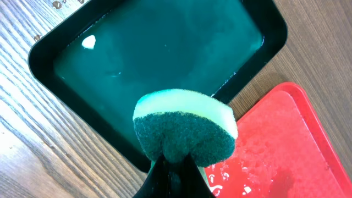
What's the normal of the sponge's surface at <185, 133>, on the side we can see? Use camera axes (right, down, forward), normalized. (-0.02, 0.62, -0.79)
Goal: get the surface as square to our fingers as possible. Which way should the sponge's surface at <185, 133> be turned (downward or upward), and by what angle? Turn it 12° up.
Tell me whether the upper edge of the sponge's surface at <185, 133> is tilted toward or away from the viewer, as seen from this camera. Toward.
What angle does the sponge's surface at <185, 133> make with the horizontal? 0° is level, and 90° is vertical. 36°.
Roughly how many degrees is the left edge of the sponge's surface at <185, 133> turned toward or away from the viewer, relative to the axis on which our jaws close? 1° away.
